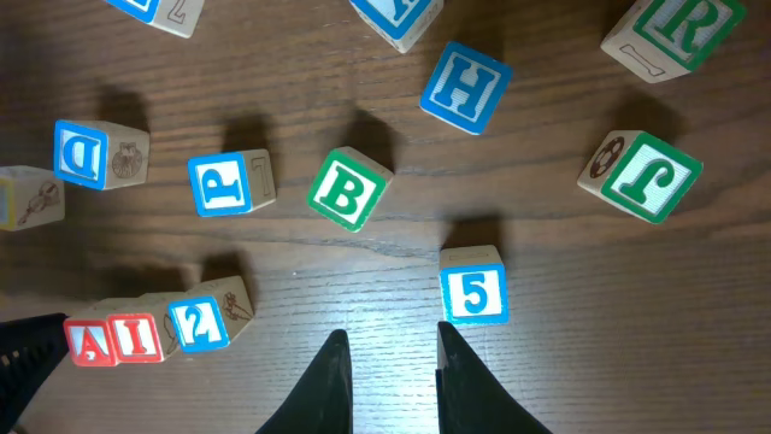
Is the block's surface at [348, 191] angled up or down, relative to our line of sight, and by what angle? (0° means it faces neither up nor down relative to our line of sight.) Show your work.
Normal (right, down, forward): (-0.13, 0.21, -0.97)
Result: Down by 9°.

